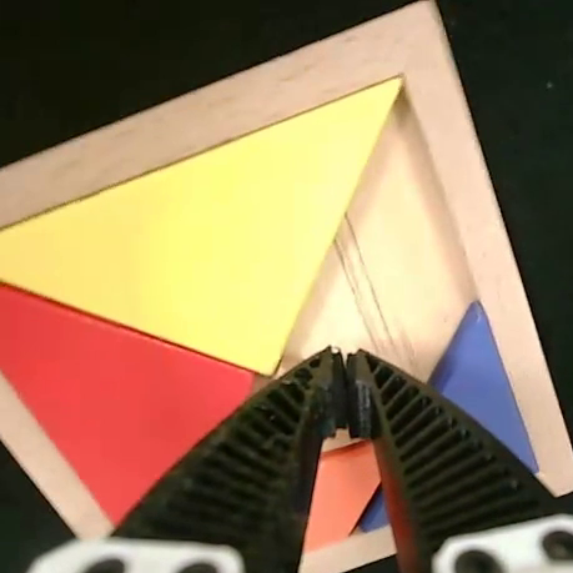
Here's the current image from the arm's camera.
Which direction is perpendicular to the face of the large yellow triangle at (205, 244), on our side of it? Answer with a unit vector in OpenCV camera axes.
x=-0.05, y=0.32, z=-0.95
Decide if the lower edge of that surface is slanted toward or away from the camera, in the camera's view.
away
